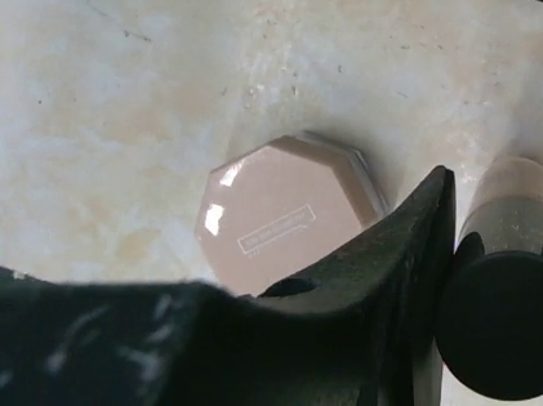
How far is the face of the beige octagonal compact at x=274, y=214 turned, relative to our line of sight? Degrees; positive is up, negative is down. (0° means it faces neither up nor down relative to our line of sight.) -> -17
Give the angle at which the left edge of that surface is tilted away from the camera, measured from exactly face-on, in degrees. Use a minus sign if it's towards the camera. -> 30
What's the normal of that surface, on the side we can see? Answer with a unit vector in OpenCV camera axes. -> x=-0.48, y=0.23, z=-0.84
